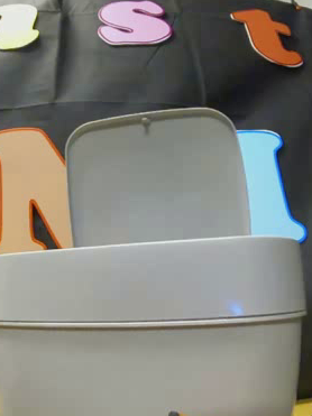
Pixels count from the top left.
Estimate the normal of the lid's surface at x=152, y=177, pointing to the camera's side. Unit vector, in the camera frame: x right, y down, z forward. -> (-0.13, -0.12, -0.98)
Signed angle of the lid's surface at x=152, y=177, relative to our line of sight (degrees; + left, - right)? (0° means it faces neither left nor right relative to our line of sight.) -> 8
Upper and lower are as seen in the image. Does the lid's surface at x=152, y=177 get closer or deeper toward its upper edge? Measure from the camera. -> deeper
